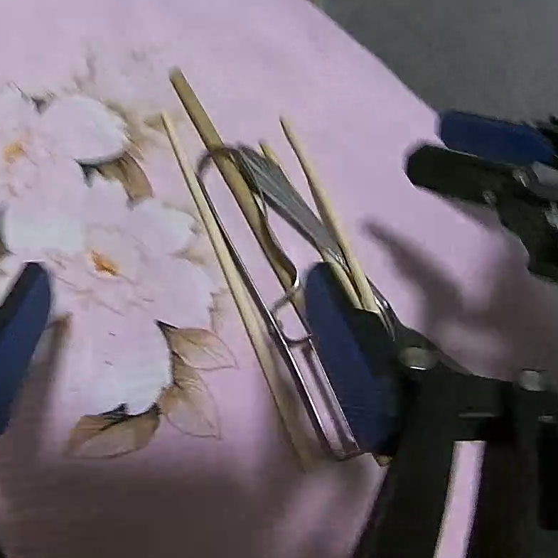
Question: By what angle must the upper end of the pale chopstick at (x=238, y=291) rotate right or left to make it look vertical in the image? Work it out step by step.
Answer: Ends: upper (x=163, y=113); lower (x=311, y=467)
Result: Turn it right by 23°.

